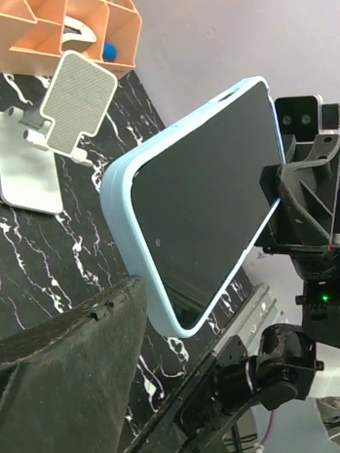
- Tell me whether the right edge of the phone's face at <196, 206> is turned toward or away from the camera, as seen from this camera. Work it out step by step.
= Normal (right, down, forward): x=0.82, y=-0.05, z=-0.57
Result: Away from the camera
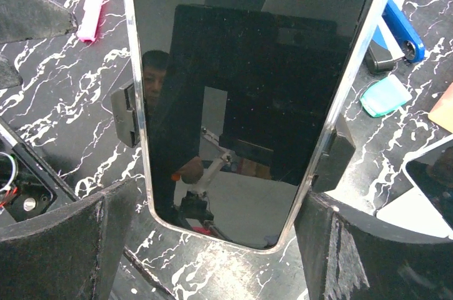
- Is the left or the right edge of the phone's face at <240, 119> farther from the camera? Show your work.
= Normal (right, down, forward): x=-0.21, y=0.55, z=-0.81
Result: The left edge
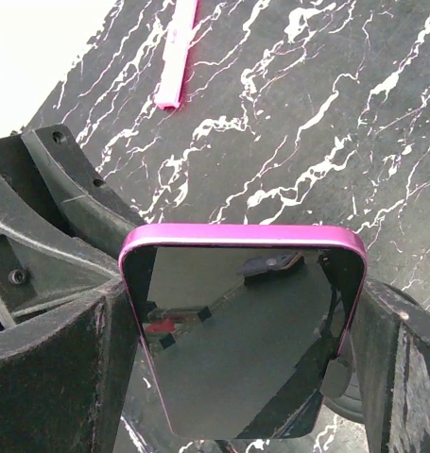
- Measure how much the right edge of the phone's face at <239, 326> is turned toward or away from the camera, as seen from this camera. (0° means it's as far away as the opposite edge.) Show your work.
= Normal (right, down, forward): x=-0.07, y=0.59, z=-0.81
Result: Toward the camera by 2 deg
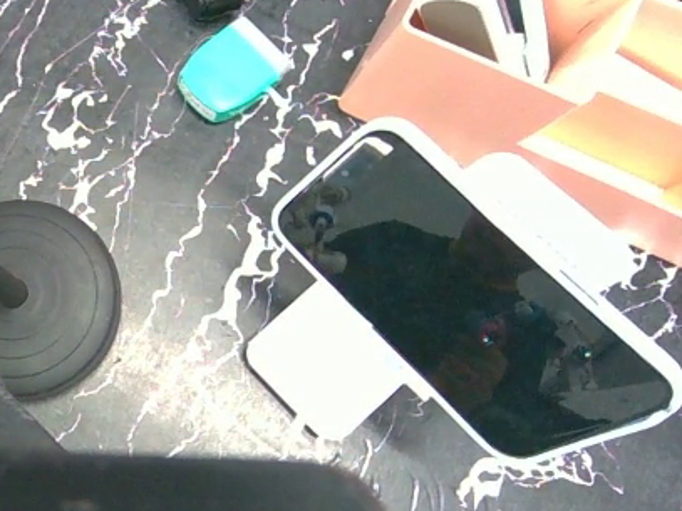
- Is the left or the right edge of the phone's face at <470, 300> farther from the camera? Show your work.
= Normal (right, down, forward): x=-0.31, y=0.36, z=-0.88
Result: The left edge
